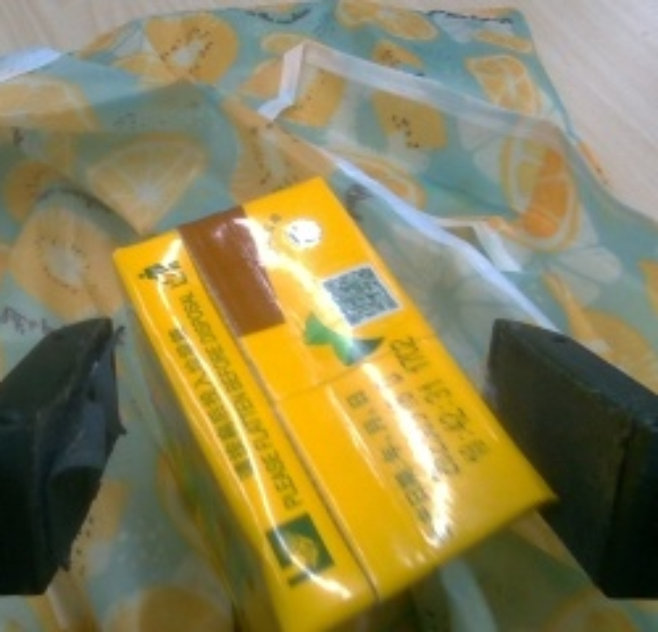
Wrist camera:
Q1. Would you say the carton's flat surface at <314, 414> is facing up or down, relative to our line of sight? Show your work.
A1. Normal (right, down, forward): [0.11, -0.52, -0.84]
Result: Up

